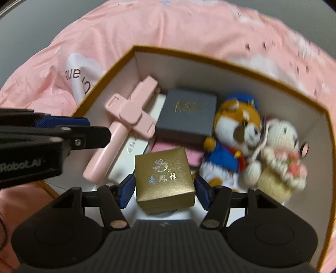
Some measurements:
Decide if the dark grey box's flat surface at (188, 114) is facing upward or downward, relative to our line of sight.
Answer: up
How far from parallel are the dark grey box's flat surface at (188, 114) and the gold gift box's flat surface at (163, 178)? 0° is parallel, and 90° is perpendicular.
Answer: 13 deg
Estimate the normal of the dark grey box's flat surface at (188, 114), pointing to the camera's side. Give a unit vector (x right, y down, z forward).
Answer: (-0.20, -0.48, -0.85)
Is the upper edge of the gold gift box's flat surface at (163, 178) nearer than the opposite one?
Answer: no
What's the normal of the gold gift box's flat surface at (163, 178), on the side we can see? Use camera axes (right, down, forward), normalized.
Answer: (-0.11, -0.66, -0.75)
